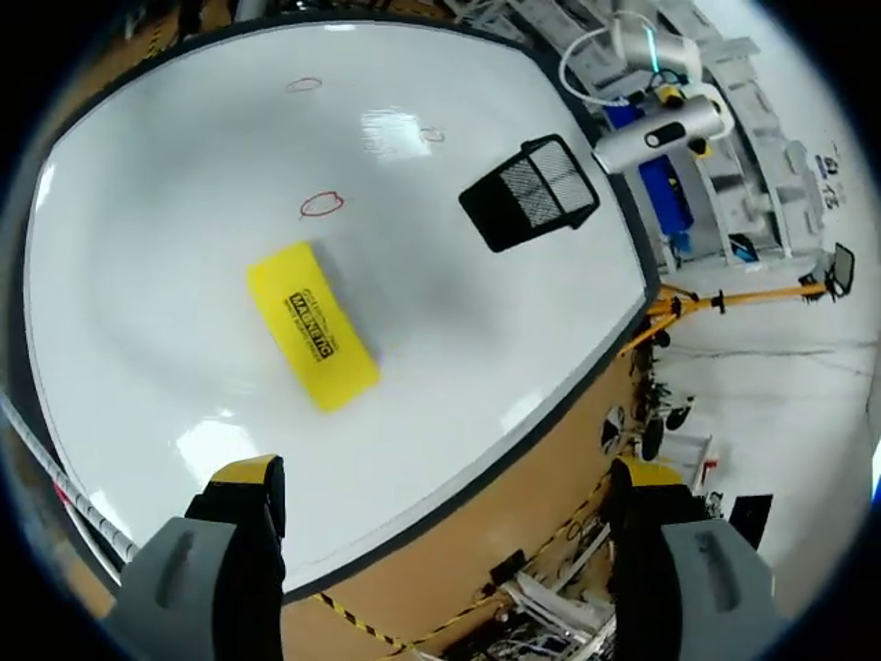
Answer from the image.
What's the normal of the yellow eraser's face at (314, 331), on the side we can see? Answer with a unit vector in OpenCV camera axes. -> [0.48, -0.09, -0.87]
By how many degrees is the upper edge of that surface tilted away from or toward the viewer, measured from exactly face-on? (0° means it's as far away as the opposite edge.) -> Away from the viewer by 5°
